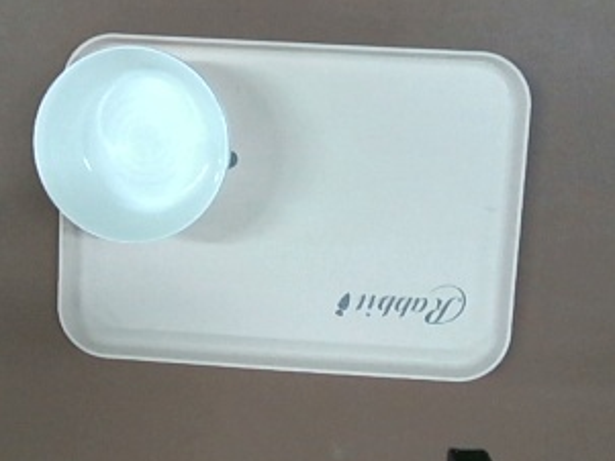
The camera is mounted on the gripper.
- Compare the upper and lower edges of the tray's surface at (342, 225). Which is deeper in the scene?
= lower
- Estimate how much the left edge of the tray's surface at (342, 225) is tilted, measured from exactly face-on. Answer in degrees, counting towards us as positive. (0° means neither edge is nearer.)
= 2
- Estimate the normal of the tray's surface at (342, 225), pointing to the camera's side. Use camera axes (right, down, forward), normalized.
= [-0.01, 0.18, -0.98]
